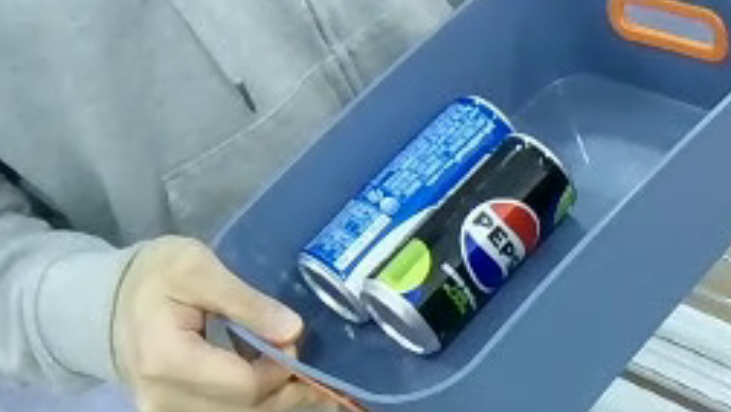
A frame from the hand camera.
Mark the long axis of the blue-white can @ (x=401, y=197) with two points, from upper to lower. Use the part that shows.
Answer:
(x=493, y=105) and (x=313, y=292)
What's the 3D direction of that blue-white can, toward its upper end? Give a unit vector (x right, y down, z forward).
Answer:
(0.66, -0.69, 0.29)
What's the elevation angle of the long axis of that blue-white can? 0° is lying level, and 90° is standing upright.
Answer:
2°
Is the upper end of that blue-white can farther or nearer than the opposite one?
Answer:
farther
